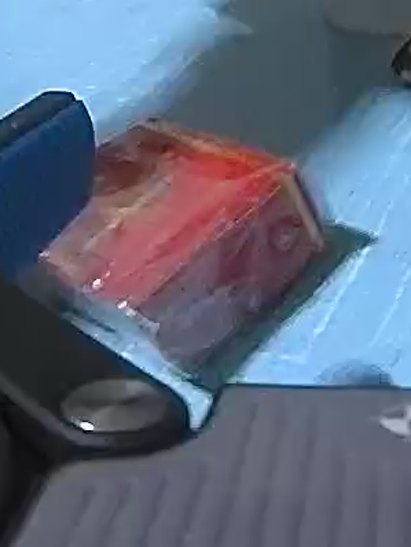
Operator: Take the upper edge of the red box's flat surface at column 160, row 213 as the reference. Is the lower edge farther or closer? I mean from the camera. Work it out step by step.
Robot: Normal (right, down, forward): [-0.38, -0.70, -0.60]
Result: Closer
